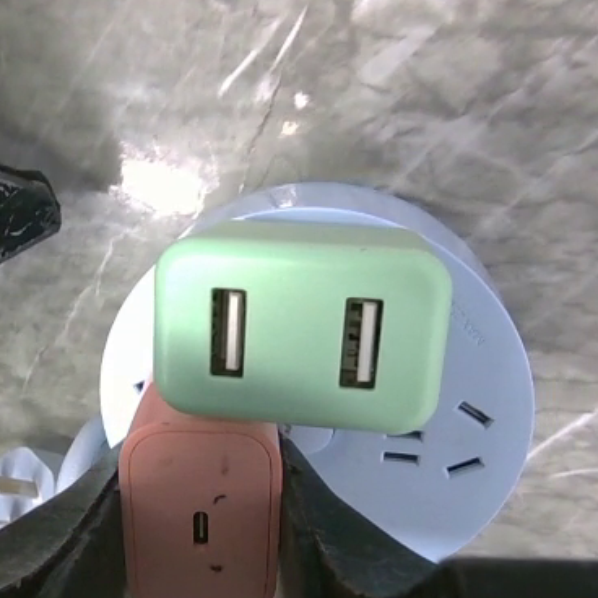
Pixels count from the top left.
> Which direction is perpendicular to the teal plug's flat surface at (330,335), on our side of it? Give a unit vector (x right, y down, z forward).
x=0.00, y=0.16, z=-0.99
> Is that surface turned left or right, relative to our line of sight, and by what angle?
right by 3 deg
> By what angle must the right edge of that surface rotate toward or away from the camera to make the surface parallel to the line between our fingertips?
turn it away from the camera by 5 deg
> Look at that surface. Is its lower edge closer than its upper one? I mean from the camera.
no
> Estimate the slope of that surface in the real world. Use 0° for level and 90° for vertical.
13 deg
